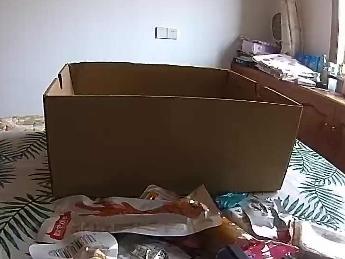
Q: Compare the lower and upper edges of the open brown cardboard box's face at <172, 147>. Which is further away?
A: the lower edge
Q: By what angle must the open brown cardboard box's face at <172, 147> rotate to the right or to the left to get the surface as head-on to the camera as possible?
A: turn it to the left by 15 deg
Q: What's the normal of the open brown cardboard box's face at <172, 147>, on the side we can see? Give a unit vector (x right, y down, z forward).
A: [0.24, 0.40, -0.88]
